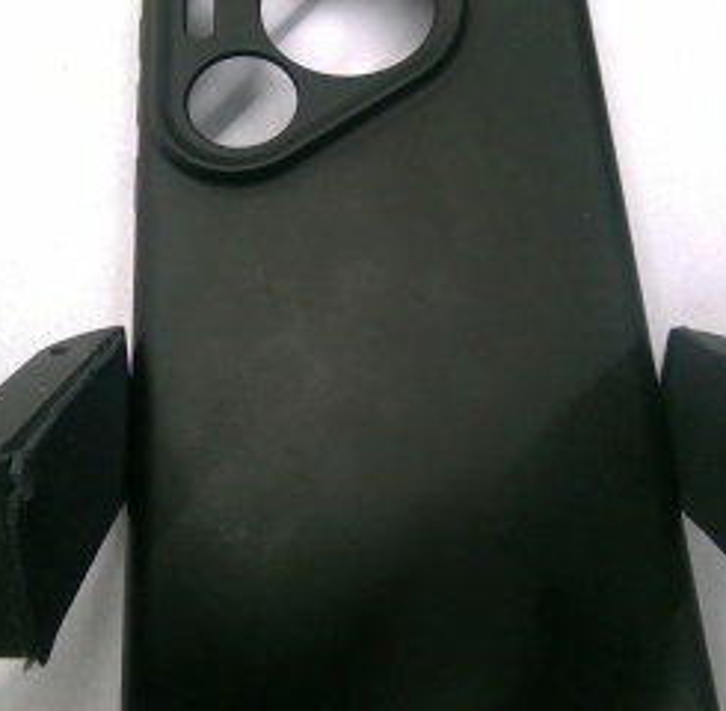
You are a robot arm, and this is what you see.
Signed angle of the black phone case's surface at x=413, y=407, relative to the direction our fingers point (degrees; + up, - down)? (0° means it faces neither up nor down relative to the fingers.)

29

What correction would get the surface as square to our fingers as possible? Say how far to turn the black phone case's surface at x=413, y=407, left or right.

turn it right by 4°

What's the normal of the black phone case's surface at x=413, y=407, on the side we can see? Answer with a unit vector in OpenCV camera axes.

x=0.00, y=-0.19, z=-0.98

